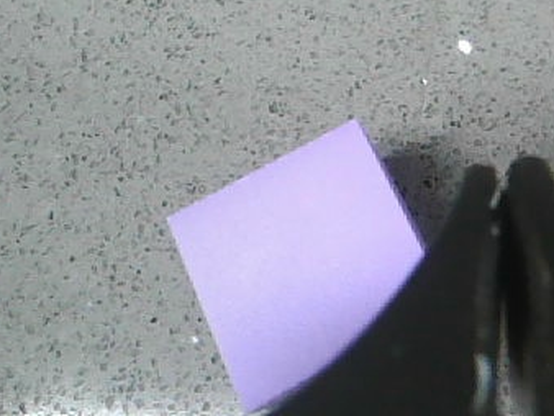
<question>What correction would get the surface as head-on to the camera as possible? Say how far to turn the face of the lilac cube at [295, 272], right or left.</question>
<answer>turn it 13° right</answer>
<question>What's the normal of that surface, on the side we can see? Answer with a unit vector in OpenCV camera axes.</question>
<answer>x=-0.25, y=-0.14, z=-0.96</answer>
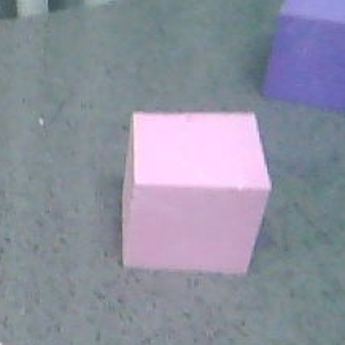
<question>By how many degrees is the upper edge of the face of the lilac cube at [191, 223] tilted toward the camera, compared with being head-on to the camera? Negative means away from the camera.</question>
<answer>42</answer>
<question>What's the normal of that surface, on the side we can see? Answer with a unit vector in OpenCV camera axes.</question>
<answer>x=0.03, y=0.63, z=-0.78</answer>
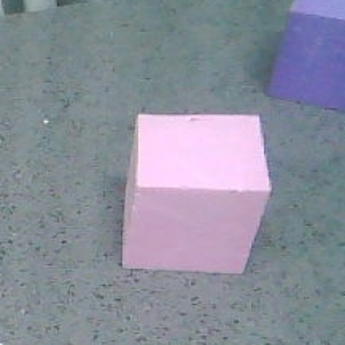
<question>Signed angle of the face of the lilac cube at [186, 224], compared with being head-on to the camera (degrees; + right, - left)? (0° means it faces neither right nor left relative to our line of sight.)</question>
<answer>2</answer>
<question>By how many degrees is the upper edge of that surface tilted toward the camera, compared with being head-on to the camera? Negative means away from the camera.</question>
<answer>44</answer>
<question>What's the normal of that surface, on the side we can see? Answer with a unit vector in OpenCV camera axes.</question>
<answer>x=0.02, y=0.64, z=-0.77</answer>
